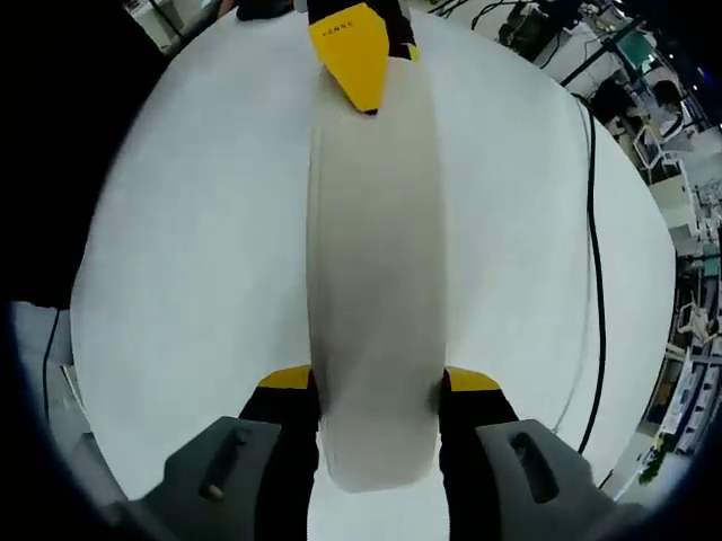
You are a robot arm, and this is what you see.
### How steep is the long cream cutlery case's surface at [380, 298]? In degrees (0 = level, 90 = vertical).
2°

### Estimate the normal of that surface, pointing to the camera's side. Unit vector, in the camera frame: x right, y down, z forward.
(0.03, -0.03, -1.00)

